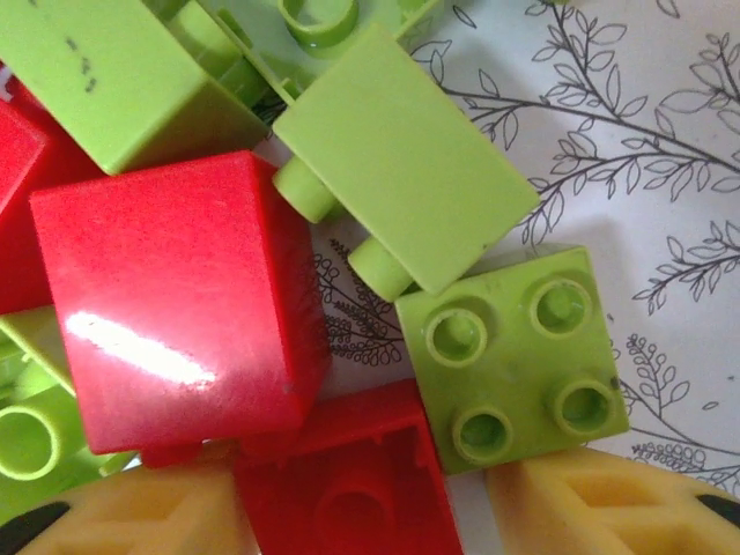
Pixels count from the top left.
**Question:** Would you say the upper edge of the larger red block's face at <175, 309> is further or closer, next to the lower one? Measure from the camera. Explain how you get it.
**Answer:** Normal (right, down, forward): [-0.04, 0.10, -0.99]
Result: Closer

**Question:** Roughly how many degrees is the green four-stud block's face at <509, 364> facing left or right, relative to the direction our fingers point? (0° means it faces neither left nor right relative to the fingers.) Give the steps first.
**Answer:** Normal (right, down, forward): [-0.07, 0.15, -0.99]
Fingers: [0.00, -0.42, 0.91]
Result: Left by 4 deg

